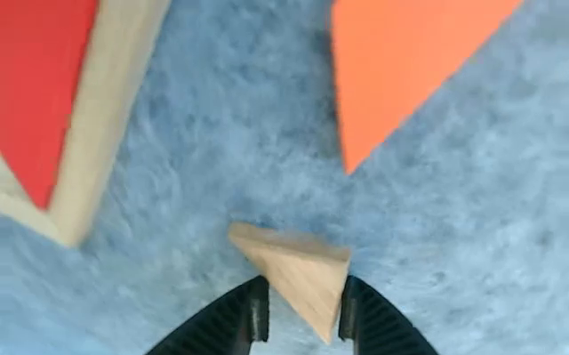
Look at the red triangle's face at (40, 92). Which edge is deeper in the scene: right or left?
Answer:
the left edge
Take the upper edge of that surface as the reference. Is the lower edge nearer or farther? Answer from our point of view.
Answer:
farther
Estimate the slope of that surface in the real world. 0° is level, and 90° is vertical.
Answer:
0 degrees
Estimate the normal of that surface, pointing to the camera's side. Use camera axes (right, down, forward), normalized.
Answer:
[-0.17, 0.47, -0.87]
